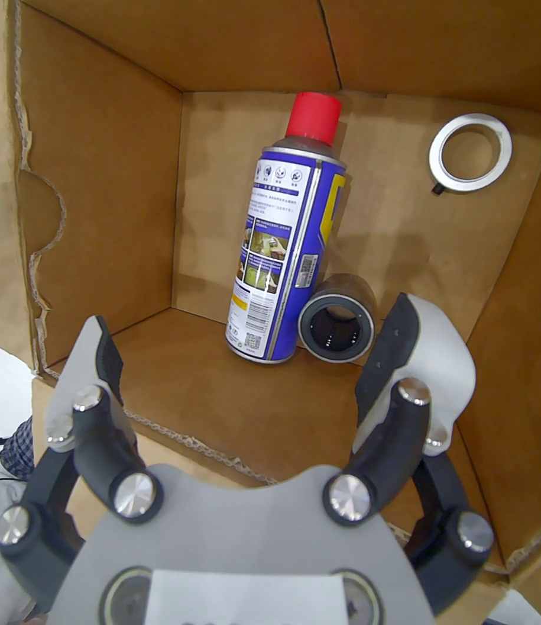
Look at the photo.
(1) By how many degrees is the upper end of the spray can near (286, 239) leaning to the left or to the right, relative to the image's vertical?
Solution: 15° right
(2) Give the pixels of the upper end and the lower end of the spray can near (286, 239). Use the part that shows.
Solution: (323, 94) and (252, 362)
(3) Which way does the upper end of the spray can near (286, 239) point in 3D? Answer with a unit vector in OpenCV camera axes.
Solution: [0.25, -0.90, -0.36]
